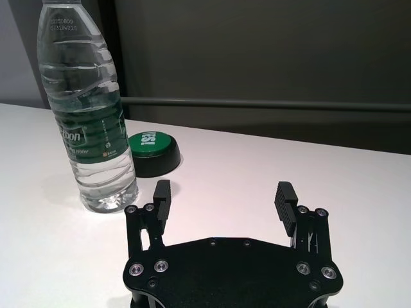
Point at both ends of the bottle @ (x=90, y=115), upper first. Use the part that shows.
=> (x=57, y=0) and (x=117, y=210)
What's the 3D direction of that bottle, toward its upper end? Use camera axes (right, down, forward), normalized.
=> x=-0.04, y=-0.87, z=-0.49
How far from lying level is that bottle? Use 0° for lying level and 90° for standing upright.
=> 87°.
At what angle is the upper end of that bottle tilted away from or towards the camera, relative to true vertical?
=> 2° away from the camera.
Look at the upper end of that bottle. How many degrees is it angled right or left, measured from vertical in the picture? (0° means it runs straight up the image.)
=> 16° left.
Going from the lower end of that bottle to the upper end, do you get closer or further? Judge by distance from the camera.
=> Closer.
